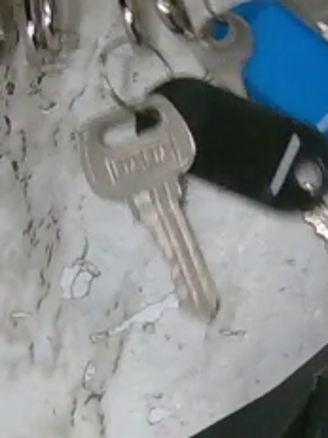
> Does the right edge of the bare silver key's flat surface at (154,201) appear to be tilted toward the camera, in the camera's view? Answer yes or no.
Yes.
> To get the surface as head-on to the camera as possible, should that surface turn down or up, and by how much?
Turn it down by 18 degrees.
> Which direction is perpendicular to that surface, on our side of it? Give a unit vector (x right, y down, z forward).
x=-0.23, y=-0.28, z=-0.93
